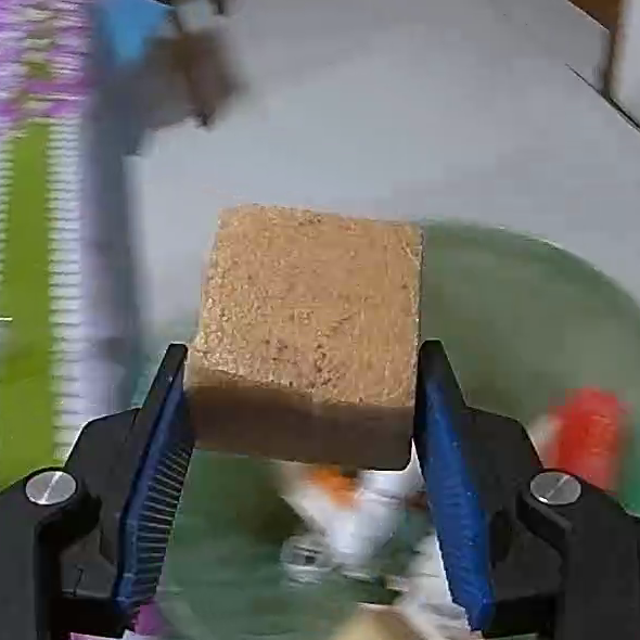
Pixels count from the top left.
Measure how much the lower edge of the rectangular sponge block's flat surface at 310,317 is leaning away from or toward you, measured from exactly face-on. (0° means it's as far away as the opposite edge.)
30 deg toward

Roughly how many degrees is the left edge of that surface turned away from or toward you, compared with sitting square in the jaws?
0 deg

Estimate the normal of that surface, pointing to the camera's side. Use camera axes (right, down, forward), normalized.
(0.02, -0.50, -0.87)

